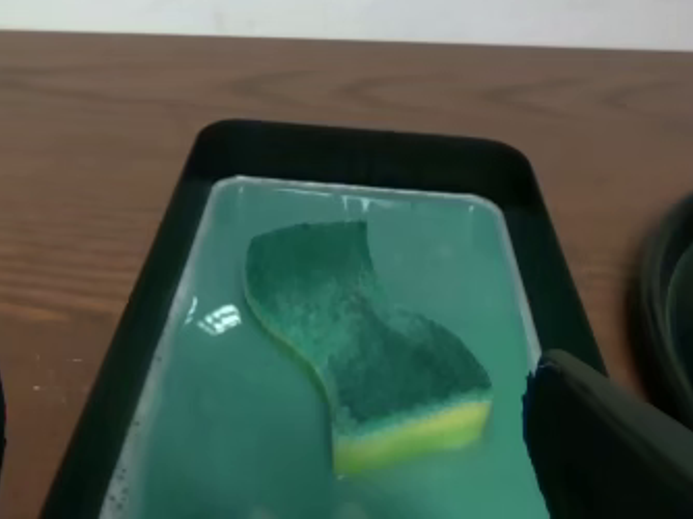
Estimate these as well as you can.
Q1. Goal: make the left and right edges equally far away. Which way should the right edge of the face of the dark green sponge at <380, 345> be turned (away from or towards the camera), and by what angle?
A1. Turn it 7 degrees towards the camera.

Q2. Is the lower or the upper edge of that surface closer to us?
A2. Lower.

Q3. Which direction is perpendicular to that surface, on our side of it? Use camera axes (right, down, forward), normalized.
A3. x=0.06, y=-0.73, z=-0.68

